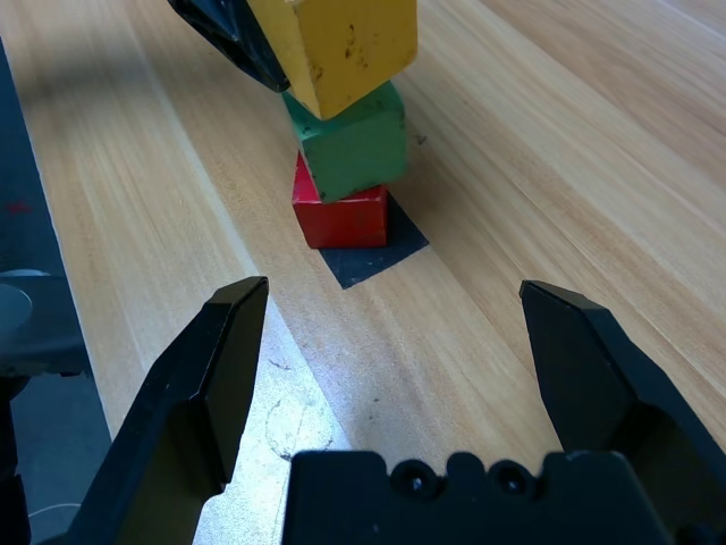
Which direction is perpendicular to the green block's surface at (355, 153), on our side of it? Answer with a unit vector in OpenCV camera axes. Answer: [0.34, 0.76, -0.55]
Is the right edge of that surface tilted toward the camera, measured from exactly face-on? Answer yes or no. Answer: no
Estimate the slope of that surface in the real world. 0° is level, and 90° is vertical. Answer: 85 degrees
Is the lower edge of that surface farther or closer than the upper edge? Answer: farther
